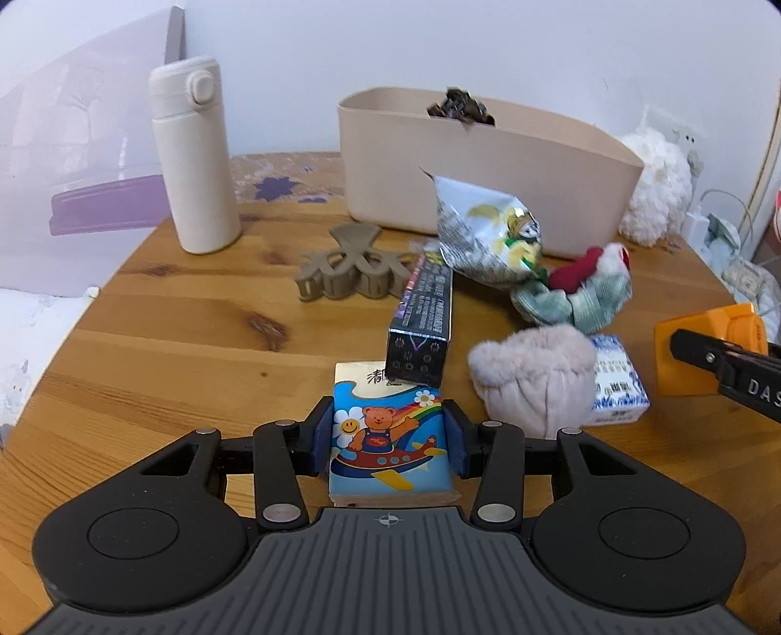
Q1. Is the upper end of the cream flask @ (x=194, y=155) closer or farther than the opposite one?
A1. closer

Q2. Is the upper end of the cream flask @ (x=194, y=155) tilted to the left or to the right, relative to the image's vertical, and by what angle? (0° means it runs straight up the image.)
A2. 10 deg left

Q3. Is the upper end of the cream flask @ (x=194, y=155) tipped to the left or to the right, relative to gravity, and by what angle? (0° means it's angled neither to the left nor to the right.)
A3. 0 deg

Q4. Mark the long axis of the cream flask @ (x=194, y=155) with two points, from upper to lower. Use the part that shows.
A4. (x=182, y=59) and (x=214, y=252)

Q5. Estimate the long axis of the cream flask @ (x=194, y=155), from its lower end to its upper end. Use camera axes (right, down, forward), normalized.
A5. (0.08, -0.70, -0.71)

